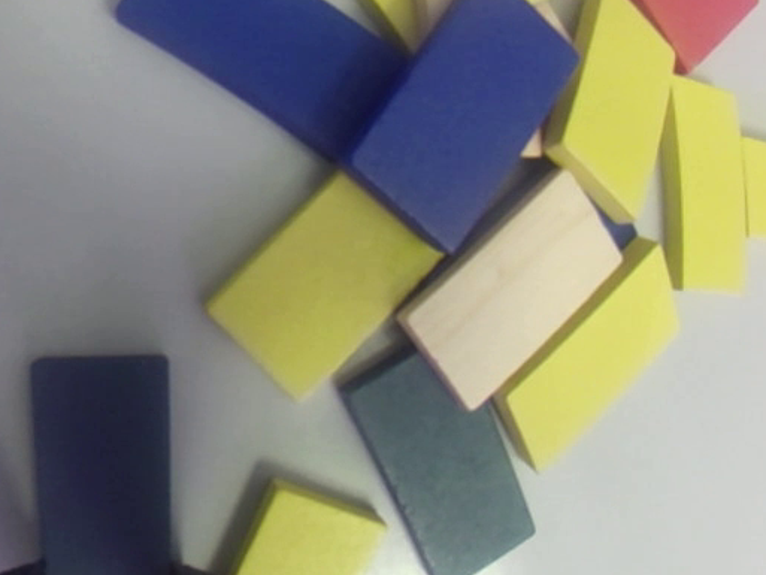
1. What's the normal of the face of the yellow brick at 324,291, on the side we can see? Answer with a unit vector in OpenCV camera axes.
[0.29, 0.06, -0.95]
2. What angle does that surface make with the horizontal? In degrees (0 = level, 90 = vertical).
2 degrees
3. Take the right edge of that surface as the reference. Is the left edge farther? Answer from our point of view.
no
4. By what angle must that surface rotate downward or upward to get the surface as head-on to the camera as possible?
turn it upward by 4 degrees
